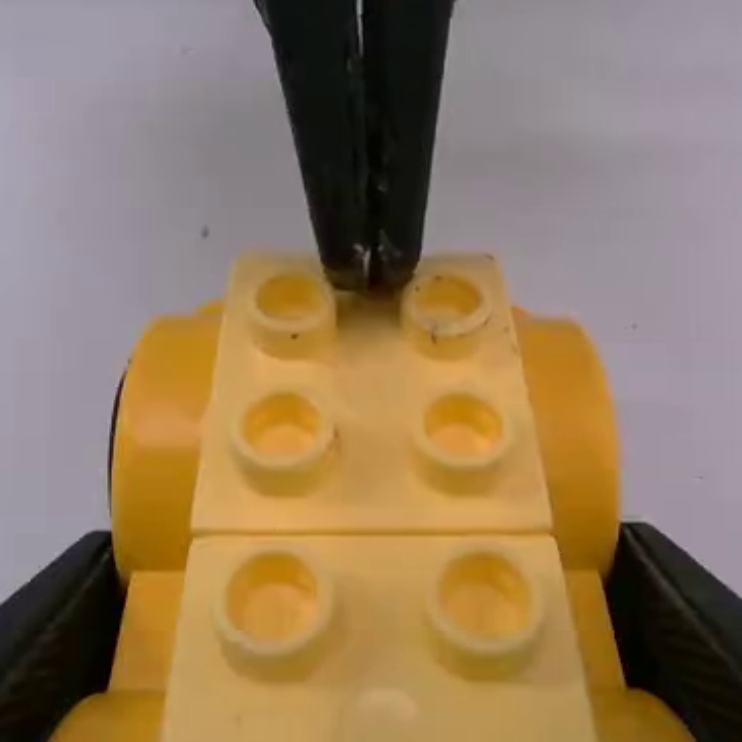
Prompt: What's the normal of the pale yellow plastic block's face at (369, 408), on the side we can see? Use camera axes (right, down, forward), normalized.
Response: (0.02, -0.60, -0.80)

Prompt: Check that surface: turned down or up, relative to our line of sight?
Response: Up

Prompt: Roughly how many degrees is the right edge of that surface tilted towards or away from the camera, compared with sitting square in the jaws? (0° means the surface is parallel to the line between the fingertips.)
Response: 2 degrees away

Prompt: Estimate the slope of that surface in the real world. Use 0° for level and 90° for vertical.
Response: 1 degree

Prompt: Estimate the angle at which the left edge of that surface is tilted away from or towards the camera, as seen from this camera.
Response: 1 degree towards

